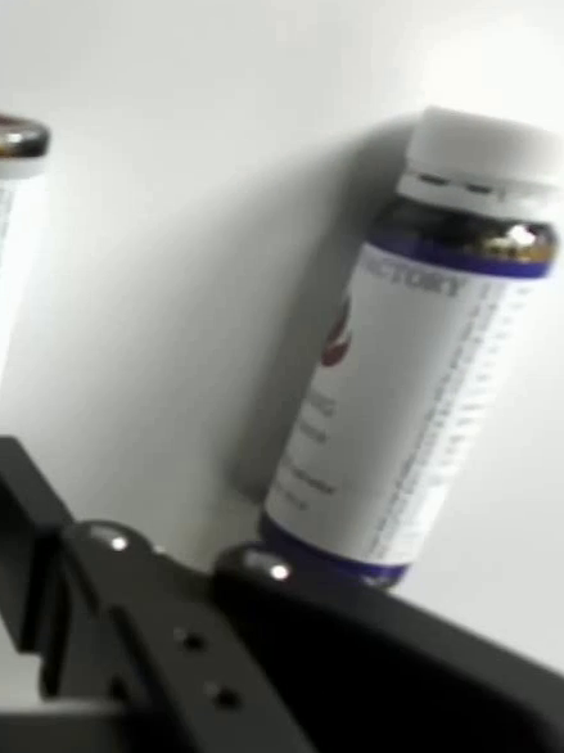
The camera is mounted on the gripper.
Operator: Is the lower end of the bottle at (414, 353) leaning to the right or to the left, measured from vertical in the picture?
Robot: Left
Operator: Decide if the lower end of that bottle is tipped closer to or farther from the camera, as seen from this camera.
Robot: Farther
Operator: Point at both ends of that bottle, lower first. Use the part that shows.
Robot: (324, 566) and (515, 117)
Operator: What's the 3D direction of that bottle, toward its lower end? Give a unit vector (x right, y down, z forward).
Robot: x=-0.30, y=0.93, z=0.21
